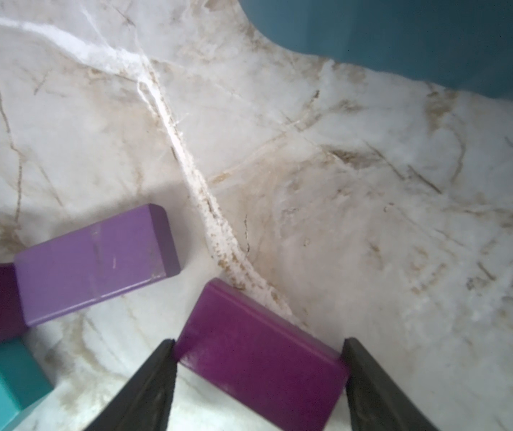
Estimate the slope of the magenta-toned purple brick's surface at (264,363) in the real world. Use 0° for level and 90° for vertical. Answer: 1°
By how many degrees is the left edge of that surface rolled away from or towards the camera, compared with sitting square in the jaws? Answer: 5° away
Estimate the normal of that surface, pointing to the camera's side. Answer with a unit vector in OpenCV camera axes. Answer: (-0.10, -0.09, -0.99)
